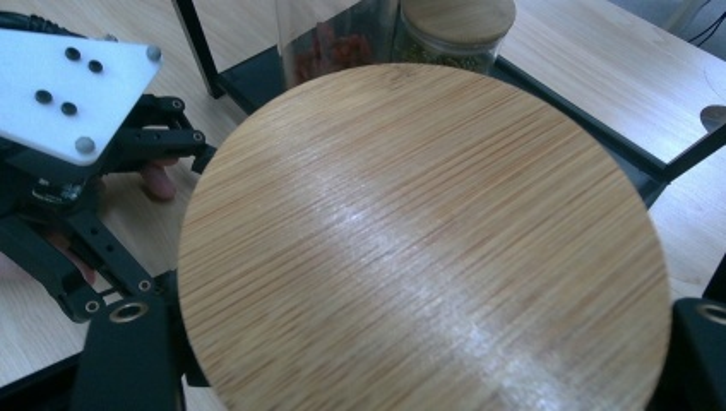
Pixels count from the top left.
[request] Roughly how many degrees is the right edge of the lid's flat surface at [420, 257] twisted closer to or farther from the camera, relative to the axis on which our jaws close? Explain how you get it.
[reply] Normal (right, down, forward): x=0.01, y=-0.47, z=-0.88
Line between the fingertips: x=1.00, y=0.01, z=0.01
Result: 0 deg
